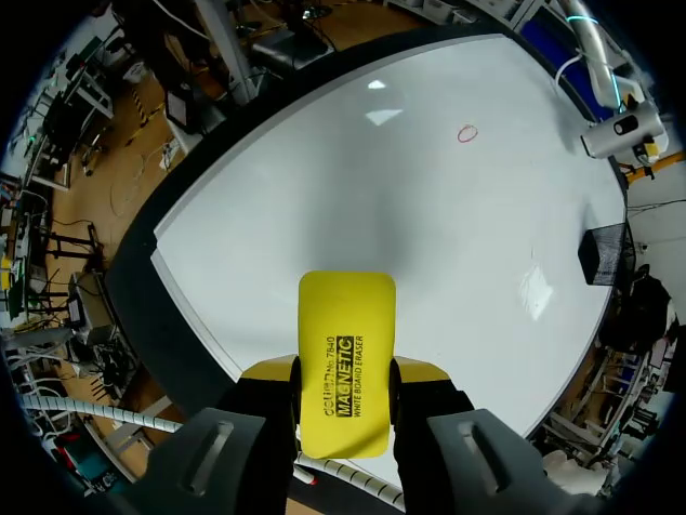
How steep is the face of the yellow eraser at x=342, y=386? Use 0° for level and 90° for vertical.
7 degrees
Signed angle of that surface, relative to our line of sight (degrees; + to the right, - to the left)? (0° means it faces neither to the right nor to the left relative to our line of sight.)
0
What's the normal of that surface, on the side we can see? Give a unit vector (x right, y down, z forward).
(0.00, -0.19, -0.98)
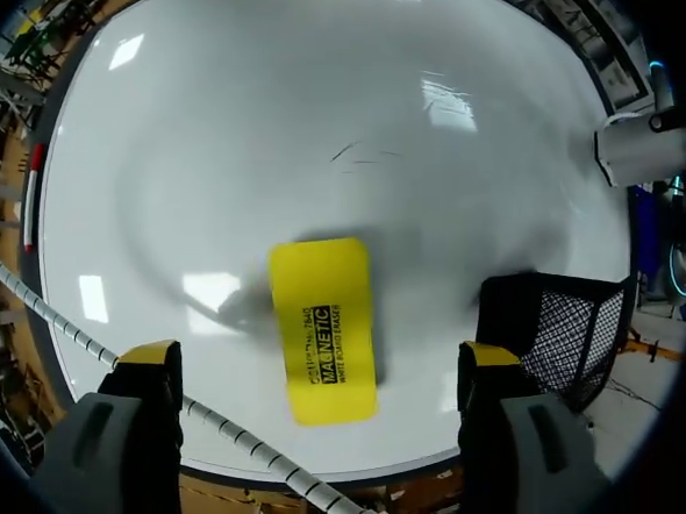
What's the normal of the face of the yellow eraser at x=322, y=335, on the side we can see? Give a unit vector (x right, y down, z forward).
(0.05, 0.04, -1.00)
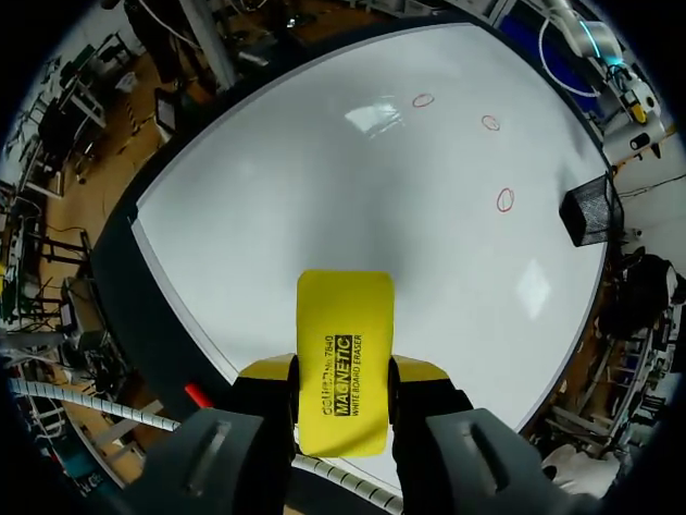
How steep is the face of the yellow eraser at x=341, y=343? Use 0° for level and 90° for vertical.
10 degrees
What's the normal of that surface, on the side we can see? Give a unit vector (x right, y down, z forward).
(0.01, -0.29, -0.96)
